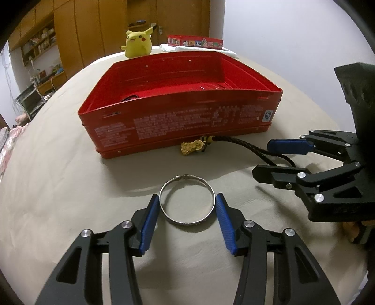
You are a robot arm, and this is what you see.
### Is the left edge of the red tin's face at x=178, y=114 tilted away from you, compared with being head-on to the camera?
no

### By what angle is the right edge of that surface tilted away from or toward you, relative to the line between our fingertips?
away from me by 13°

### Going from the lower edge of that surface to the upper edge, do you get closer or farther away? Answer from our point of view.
closer

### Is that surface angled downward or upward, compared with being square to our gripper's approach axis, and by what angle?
downward by 35°

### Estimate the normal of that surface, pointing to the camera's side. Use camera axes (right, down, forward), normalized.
[0.24, 0.72, -0.65]

